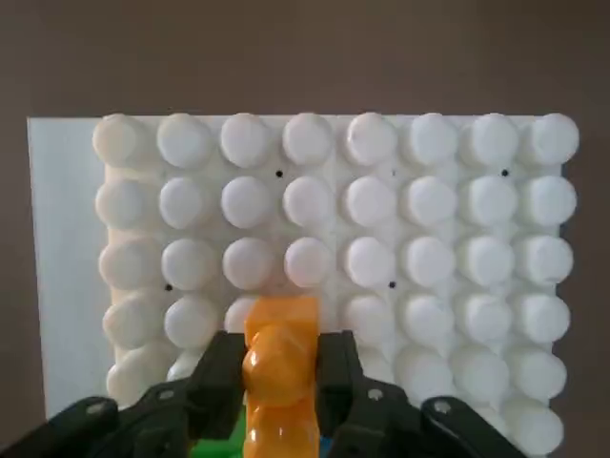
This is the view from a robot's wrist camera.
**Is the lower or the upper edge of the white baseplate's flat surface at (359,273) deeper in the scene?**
lower

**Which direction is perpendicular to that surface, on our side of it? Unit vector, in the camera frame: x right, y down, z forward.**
[0.01, 0.08, -1.00]

